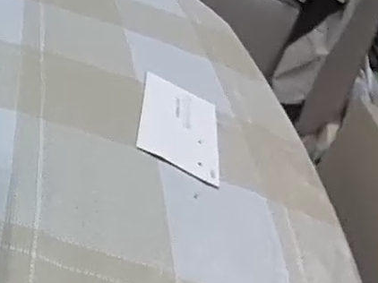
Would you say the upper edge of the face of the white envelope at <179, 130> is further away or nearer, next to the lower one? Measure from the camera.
further away
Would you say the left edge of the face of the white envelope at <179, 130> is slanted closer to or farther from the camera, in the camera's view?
closer to the camera
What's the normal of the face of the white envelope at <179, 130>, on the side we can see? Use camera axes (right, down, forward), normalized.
x=0.45, y=-0.77, z=-0.46
